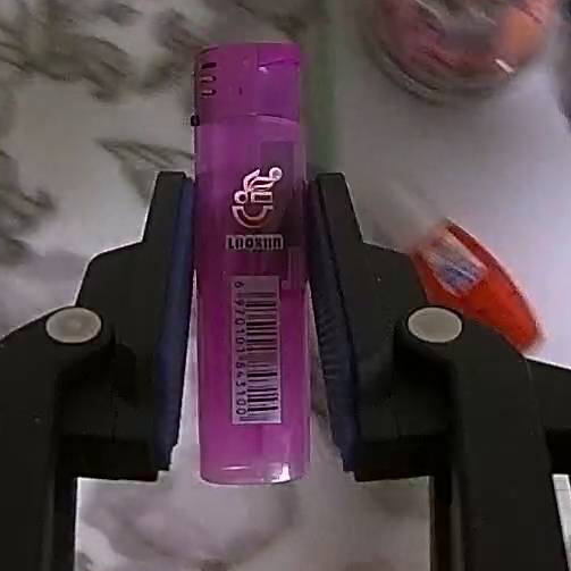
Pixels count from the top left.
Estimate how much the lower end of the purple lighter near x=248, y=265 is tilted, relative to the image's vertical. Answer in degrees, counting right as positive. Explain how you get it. Ends: lower x=251, y=484; upper x=244, y=43
Result: 1
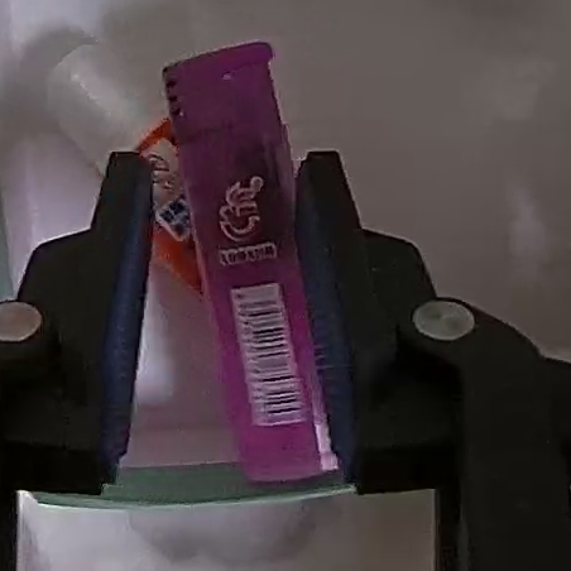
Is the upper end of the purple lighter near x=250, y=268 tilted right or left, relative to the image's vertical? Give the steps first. Ends: upper x=210, y=50; lower x=289, y=483
Result: Left.
